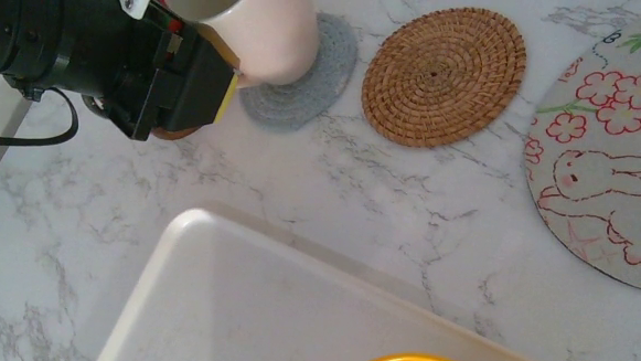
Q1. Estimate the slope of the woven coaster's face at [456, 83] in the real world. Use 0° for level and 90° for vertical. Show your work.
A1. Normal (right, down, forward): [-0.40, -0.43, -0.81]
Up: [-0.40, -0.43, -0.81]
Result: 0 degrees

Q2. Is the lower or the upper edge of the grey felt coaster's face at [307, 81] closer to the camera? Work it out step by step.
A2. Normal (right, down, forward): [-0.39, -0.43, -0.81]
Result: lower

